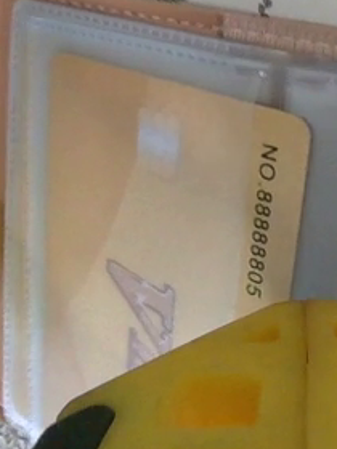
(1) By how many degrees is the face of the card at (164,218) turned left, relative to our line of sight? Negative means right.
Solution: 38
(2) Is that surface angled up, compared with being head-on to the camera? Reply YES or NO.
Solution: NO
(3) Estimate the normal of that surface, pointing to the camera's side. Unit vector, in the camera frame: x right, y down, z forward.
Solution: [-0.58, 0.32, -0.74]
